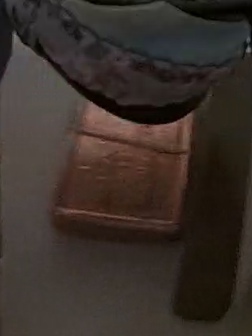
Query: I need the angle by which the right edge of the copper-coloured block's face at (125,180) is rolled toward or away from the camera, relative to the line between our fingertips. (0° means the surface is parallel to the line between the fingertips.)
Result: 1 degree toward the camera
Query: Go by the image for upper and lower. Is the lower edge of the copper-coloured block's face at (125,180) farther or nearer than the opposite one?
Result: Nearer
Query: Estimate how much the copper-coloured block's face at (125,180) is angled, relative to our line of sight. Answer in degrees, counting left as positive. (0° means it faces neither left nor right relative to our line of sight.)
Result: 1
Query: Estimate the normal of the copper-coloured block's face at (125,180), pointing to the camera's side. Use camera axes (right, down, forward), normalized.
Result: (-0.02, -0.40, -0.91)
